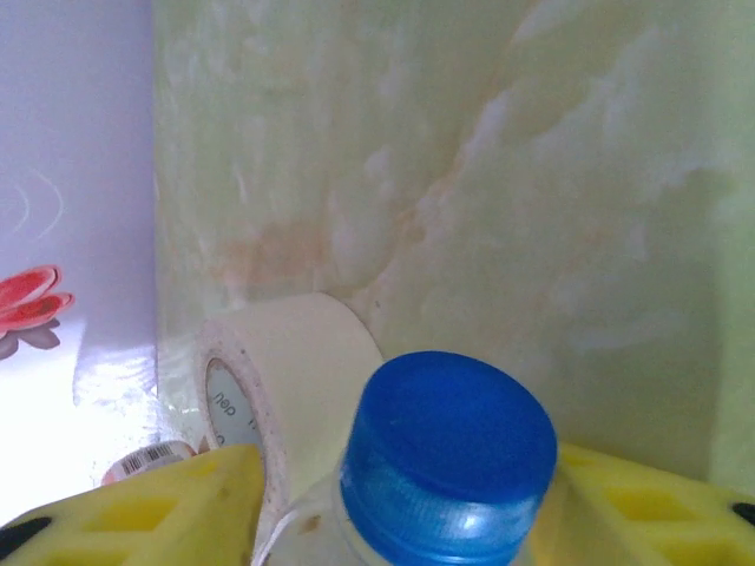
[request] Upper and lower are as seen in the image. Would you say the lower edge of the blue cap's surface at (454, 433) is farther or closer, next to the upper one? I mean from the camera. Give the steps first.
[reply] Normal (right, down, forward): x=0.09, y=-0.76, z=-0.64
Result: closer
